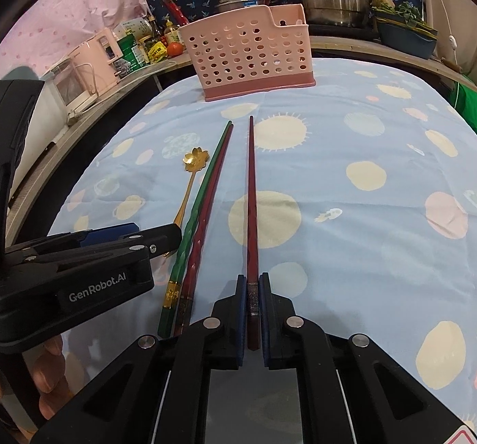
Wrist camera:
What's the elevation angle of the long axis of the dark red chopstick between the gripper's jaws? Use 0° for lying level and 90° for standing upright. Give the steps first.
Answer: Ends: upper <251, 115>; lower <254, 350>
Axis, lower to upper (right, down, forward): (0.03, -0.81, 0.59)
Up: (-0.27, -0.54, -0.80)
Result: 2 degrees
